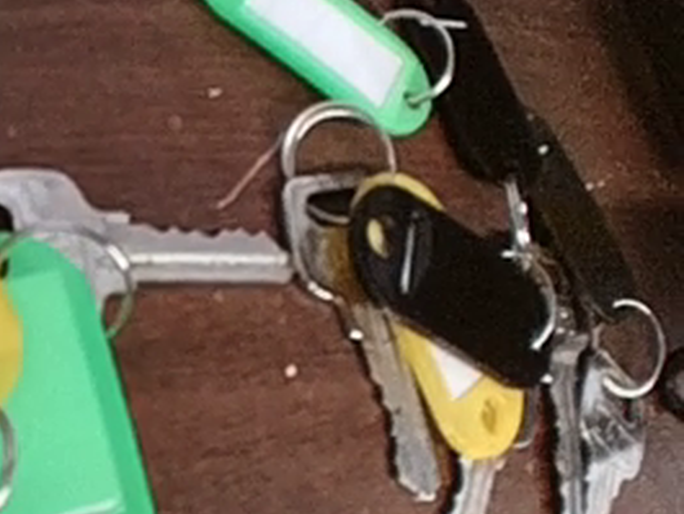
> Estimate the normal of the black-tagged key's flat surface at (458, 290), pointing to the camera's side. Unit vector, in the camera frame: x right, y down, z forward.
(0.61, -0.27, -0.74)
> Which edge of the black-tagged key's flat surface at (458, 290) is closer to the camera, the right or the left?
Left.
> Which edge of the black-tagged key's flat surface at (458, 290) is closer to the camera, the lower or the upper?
Lower.
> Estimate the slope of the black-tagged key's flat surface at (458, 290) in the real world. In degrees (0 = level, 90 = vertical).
3 degrees.
